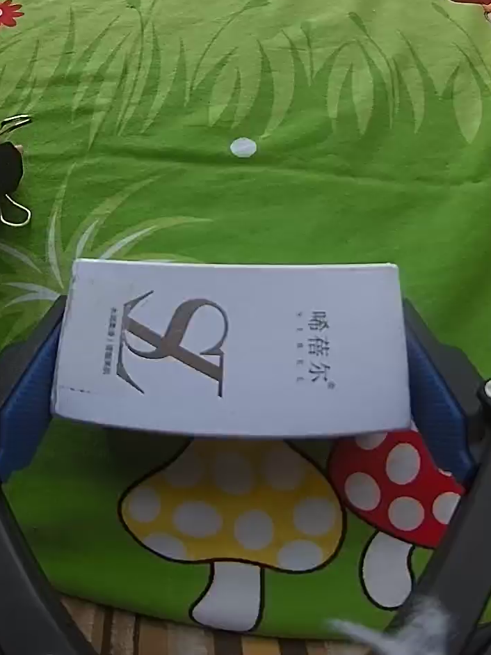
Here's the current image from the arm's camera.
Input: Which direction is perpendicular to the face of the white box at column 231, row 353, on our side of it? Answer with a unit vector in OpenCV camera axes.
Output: [0.00, -0.25, -0.97]
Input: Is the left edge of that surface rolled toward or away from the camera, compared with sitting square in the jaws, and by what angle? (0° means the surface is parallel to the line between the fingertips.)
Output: away from the camera by 2°
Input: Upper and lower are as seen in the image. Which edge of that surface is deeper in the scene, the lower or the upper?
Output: the upper edge
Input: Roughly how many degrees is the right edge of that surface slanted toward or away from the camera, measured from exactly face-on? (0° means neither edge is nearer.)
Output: toward the camera by 2°
